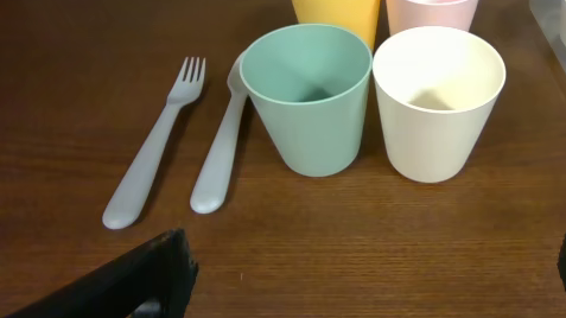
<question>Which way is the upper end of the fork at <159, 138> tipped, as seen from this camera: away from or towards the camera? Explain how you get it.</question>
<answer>Ends: upper <200, 58>; lower <112, 229>
Axis, lower to upper (right, down, forward): [0.15, -0.79, 0.60]
Result: Away.</answer>
